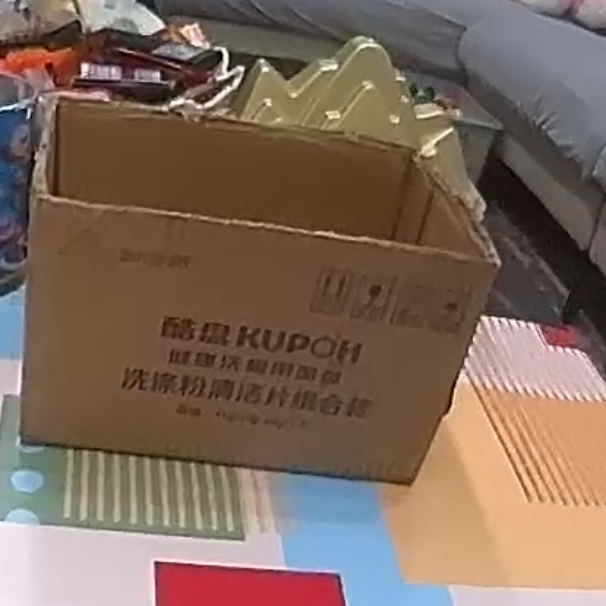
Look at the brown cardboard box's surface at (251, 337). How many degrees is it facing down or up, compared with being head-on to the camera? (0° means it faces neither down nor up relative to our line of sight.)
down by 33°
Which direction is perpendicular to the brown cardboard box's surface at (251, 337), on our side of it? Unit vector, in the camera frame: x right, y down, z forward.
x=0.14, y=0.52, z=-0.84
